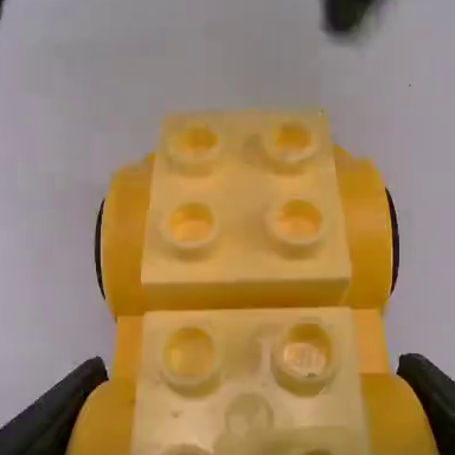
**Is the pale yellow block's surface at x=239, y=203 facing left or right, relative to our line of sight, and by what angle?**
1° left

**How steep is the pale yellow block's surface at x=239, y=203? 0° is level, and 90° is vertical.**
7°

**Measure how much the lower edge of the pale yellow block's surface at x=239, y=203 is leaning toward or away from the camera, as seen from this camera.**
26° toward the camera

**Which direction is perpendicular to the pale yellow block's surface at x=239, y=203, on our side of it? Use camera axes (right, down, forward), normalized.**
x=-0.05, y=-0.39, z=-0.92

